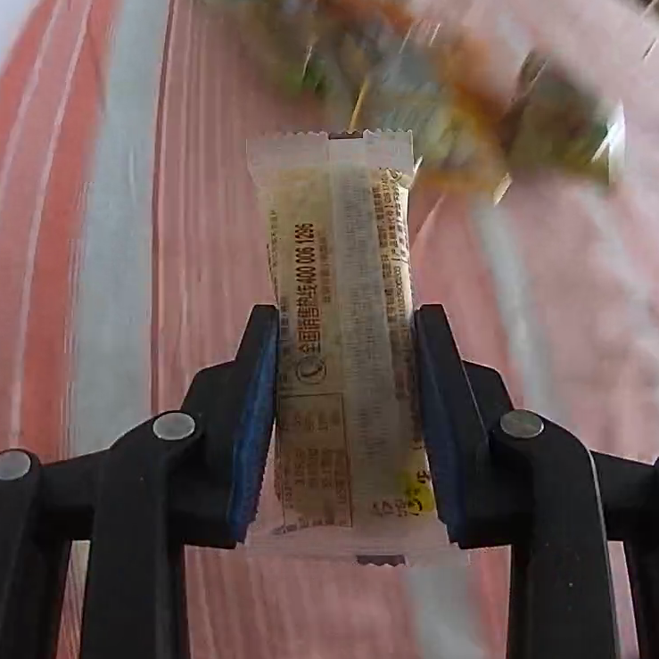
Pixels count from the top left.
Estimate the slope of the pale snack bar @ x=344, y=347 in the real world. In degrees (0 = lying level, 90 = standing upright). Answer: 7 degrees.
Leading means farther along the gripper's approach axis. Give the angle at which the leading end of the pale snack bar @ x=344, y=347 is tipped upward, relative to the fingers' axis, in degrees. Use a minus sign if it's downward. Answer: 44
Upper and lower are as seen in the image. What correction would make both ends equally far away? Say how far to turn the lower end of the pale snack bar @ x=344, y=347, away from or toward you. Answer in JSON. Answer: {"turn": "away", "degrees": 15}
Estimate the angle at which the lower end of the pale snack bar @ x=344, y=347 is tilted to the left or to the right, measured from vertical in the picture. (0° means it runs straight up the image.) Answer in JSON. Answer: {"direction": "right", "degrees": 3}
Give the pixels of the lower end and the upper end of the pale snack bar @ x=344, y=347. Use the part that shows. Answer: x=355, y=560 and x=333, y=132
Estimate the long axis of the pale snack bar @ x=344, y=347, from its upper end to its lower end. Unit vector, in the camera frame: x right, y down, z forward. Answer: (0.04, 0.97, -0.26)
